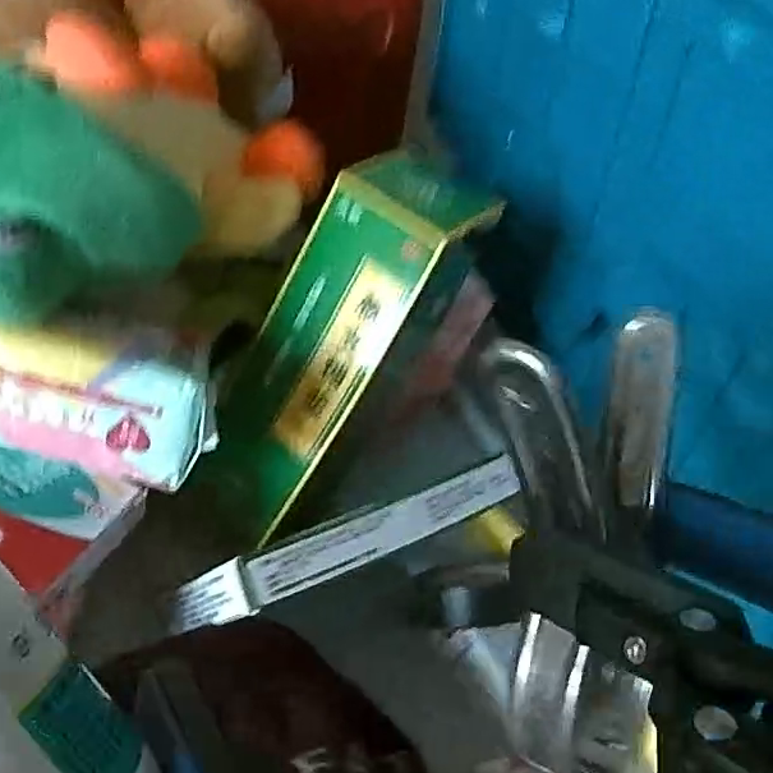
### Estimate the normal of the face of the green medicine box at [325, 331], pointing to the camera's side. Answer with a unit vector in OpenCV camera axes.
x=-0.35, y=0.03, z=-0.94

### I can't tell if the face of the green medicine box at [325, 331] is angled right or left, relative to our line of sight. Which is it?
left

